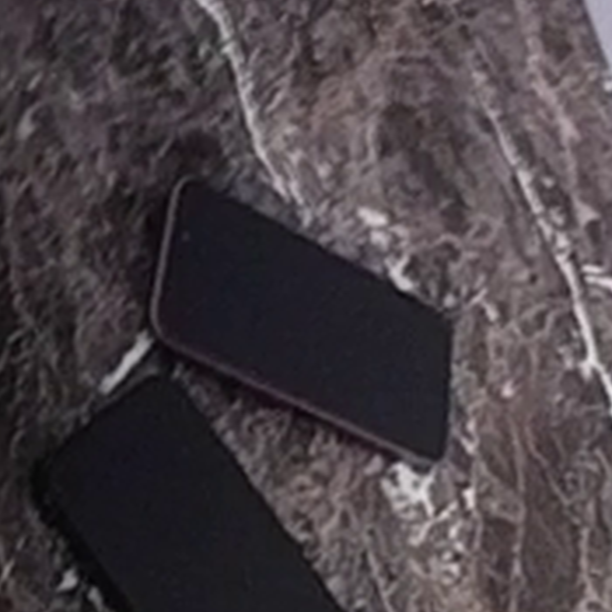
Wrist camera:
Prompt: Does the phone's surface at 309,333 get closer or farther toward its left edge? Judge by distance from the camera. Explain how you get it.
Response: Normal (right, down, forward): [0.64, -0.34, -0.69]
Result: closer

